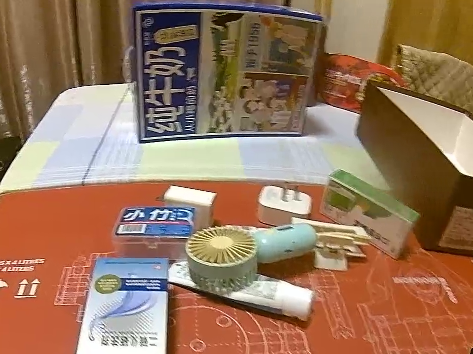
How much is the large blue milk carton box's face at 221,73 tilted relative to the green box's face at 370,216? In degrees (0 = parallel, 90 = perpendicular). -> 59°
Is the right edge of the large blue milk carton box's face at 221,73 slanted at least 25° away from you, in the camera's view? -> no
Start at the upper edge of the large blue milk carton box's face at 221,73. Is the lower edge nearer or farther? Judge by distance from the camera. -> farther
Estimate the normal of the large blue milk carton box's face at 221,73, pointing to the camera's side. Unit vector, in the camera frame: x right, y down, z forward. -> x=0.28, y=0.53, z=-0.80
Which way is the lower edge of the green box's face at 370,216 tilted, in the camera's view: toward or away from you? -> away from me
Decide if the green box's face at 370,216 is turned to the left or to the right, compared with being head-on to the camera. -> to the left
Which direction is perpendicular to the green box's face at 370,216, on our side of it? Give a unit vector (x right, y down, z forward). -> x=-0.66, y=0.29, z=-0.69
